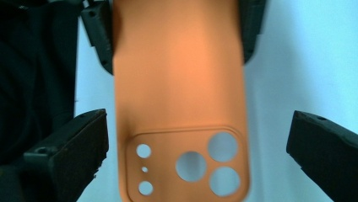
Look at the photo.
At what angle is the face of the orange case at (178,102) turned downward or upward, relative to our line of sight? Up by 4 degrees
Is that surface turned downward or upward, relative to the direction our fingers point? Up
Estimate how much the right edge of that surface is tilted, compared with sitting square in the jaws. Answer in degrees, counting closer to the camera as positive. 0
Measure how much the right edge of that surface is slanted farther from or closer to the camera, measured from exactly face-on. Farther by 1 degree
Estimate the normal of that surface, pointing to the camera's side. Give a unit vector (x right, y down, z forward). (0.01, -0.09, -1.00)
